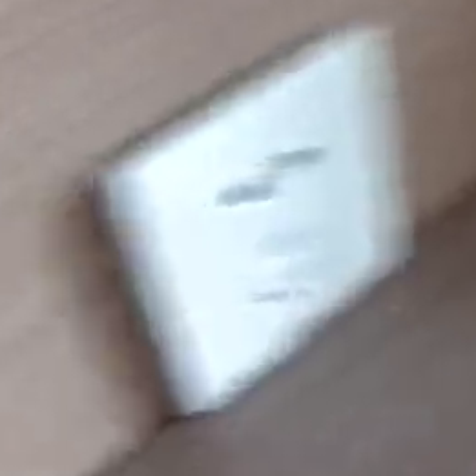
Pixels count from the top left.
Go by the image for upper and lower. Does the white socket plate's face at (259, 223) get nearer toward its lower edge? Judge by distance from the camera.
nope
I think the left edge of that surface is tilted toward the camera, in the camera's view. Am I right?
yep
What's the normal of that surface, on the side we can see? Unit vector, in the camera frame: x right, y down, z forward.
[0.61, 0.37, -0.70]
